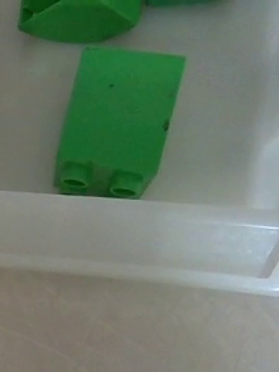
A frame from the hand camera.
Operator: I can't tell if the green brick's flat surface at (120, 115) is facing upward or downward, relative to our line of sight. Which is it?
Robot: Upward.
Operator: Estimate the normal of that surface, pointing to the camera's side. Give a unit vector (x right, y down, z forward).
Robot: [0.14, -0.25, -0.96]
